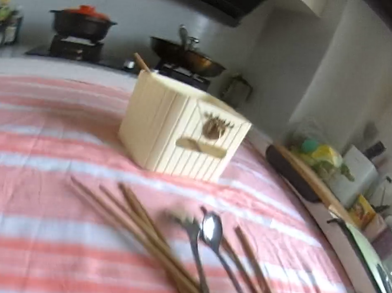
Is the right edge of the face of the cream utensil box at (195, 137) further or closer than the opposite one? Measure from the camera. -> further
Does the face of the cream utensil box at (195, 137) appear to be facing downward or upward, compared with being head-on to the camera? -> down
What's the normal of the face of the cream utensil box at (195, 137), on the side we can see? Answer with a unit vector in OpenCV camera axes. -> [0.48, 0.51, -0.72]
